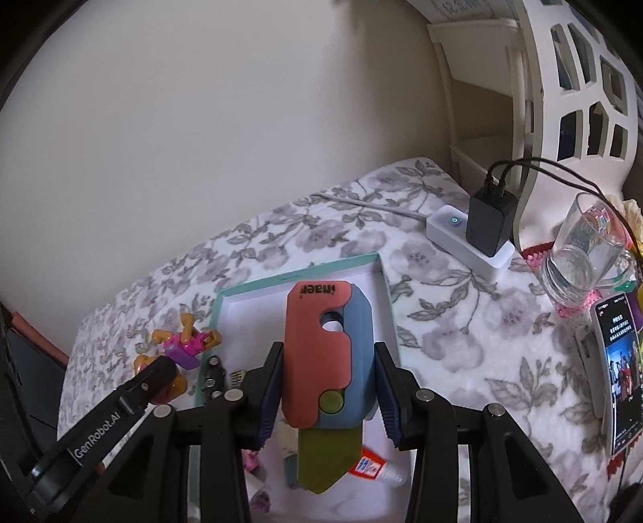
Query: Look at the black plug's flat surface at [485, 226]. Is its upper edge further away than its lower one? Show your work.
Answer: Normal (right, down, forward): x=-0.79, y=0.59, z=-0.16
Result: No.
